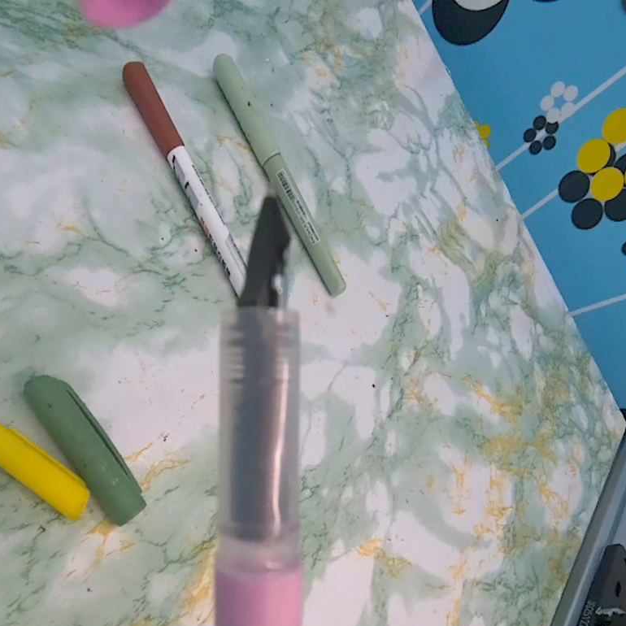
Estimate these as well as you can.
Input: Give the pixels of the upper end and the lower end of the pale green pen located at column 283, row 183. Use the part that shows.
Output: column 217, row 56 and column 340, row 293
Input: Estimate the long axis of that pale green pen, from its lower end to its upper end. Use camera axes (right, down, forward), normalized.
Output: [-0.51, -0.86, 0.04]
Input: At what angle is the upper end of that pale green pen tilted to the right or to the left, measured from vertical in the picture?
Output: 27° left.
